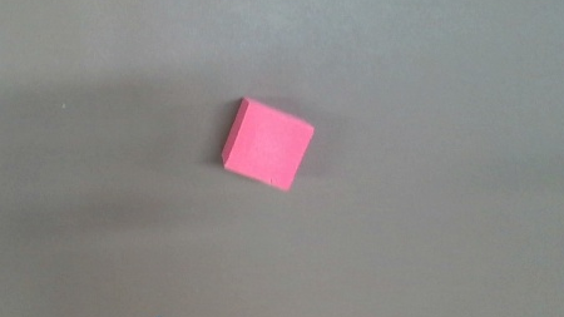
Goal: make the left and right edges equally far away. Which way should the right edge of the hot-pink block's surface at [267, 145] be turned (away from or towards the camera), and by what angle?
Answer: Turn it 8 deg towards the camera.
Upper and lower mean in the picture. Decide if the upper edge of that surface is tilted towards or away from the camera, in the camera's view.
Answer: Towards.
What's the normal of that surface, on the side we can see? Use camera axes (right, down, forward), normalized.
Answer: [0.16, 0.19, -0.97]
